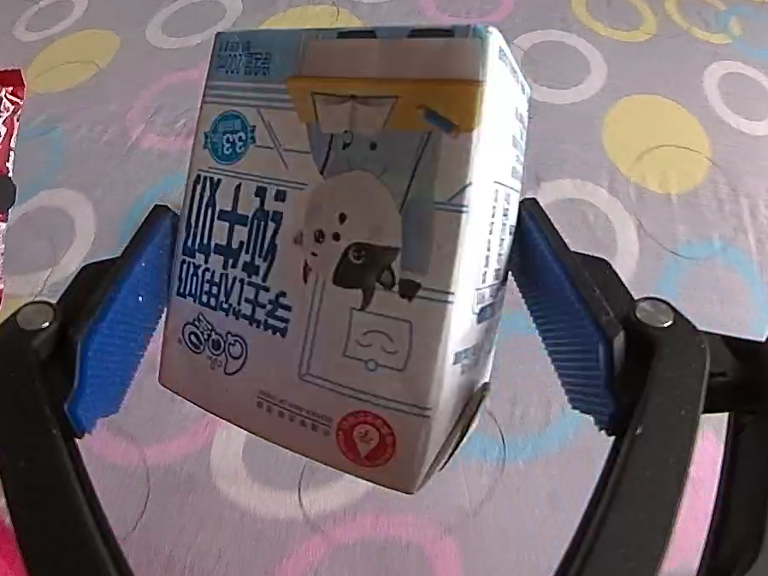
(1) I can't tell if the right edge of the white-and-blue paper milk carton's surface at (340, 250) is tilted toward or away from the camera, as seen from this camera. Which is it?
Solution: toward the camera
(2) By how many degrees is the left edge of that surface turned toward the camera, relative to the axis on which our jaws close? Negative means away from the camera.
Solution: -26
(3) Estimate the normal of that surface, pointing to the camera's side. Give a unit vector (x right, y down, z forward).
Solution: (-0.38, 0.09, -0.92)
